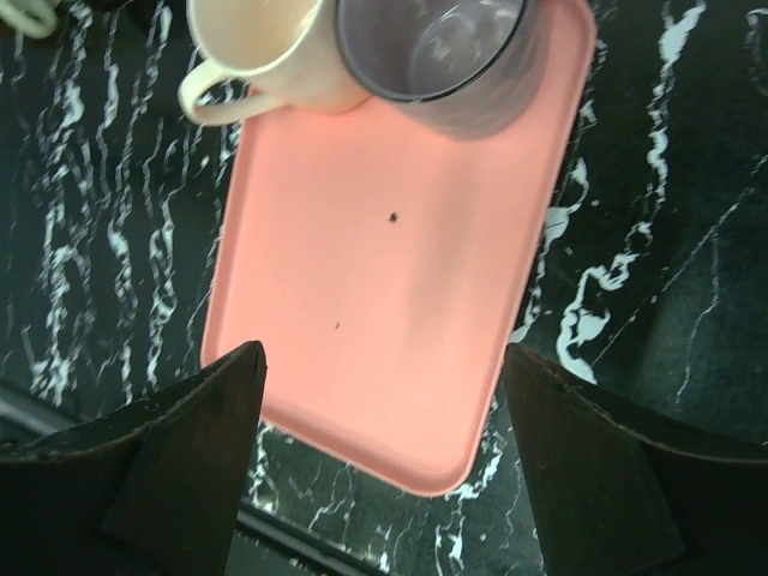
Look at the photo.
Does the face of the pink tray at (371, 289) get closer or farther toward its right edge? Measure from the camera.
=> closer
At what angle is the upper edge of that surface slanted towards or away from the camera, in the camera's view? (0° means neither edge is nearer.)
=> 3 degrees towards the camera
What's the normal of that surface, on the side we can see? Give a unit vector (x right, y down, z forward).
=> (-0.42, 0.05, -0.91)
